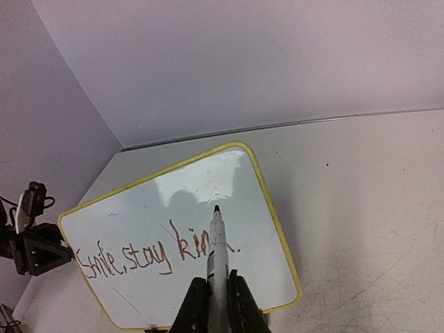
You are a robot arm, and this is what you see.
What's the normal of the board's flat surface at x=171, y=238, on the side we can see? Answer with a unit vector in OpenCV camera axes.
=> x=-0.20, y=0.13, z=-0.97
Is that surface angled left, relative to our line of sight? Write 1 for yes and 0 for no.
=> 1
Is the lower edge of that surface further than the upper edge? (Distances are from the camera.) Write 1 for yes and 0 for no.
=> 1
